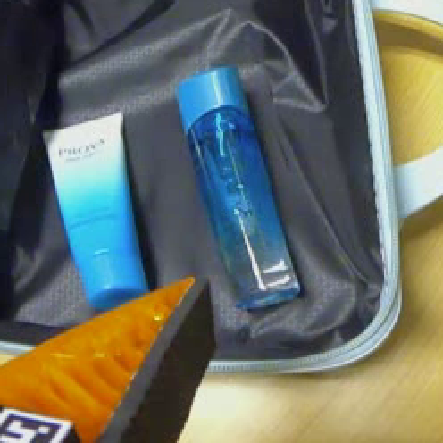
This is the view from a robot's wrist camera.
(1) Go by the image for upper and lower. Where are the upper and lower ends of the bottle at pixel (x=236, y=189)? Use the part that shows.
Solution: (x=202, y=69) and (x=276, y=307)
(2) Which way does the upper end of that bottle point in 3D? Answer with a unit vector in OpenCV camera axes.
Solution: [-0.23, -0.93, 0.30]
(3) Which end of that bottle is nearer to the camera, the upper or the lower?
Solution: lower
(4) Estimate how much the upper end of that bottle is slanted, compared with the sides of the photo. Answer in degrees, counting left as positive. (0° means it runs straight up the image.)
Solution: 17
